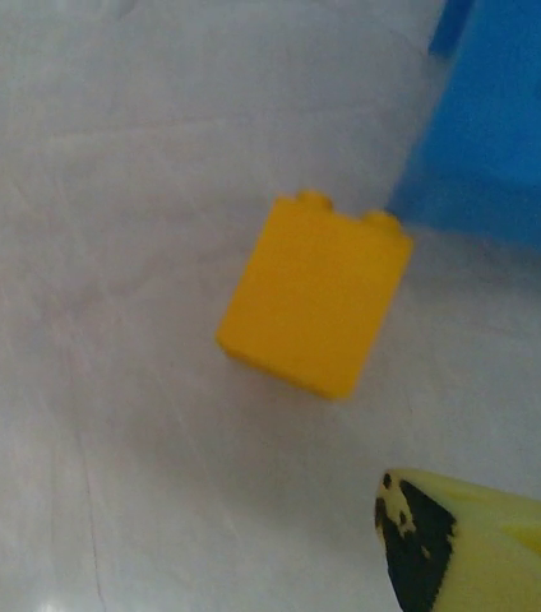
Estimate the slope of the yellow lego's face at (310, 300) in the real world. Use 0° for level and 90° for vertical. 0 degrees
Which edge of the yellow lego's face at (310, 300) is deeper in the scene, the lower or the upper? the upper edge
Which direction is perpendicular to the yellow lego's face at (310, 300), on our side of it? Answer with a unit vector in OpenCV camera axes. [-0.02, -0.18, -0.98]
